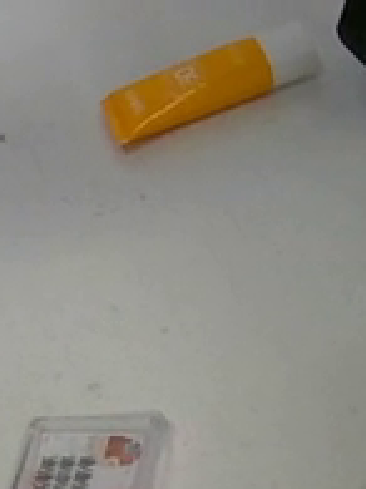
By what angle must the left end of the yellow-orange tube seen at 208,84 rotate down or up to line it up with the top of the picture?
Turn it 21° up
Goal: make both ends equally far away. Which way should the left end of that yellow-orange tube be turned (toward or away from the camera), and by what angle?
Turn it 10° away from the camera
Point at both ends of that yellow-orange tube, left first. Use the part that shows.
107,122 and 313,45
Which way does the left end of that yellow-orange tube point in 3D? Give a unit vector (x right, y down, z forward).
[-0.94, 0.33, -0.11]
